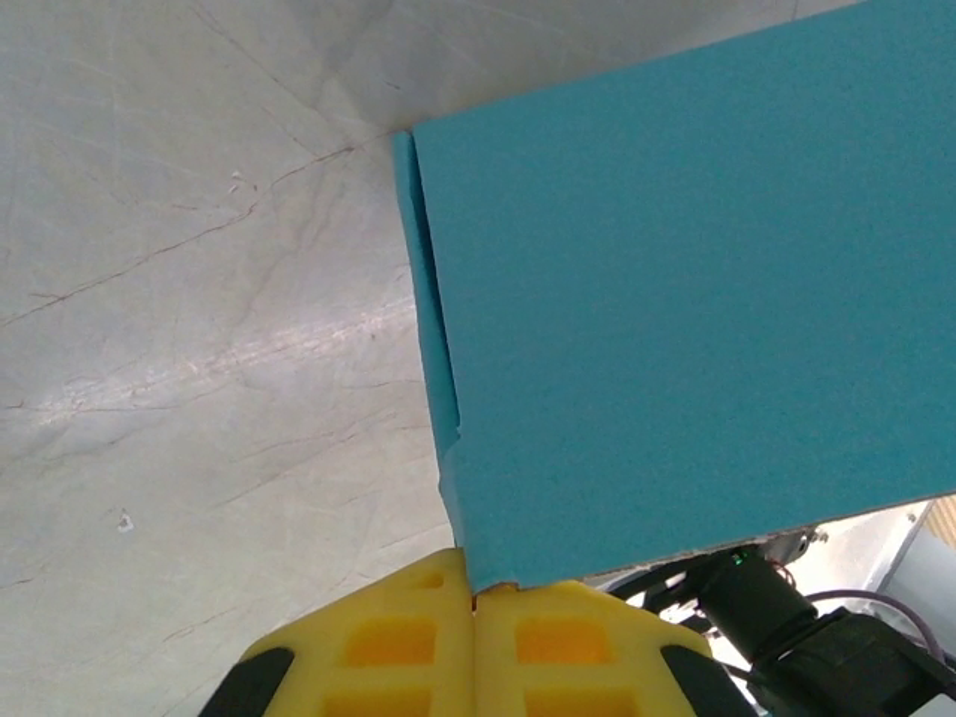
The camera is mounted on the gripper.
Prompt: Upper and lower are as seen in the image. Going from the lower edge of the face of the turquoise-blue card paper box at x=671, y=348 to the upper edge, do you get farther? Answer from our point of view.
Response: yes

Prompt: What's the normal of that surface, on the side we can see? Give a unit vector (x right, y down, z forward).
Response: x=-0.23, y=-0.53, z=-0.81

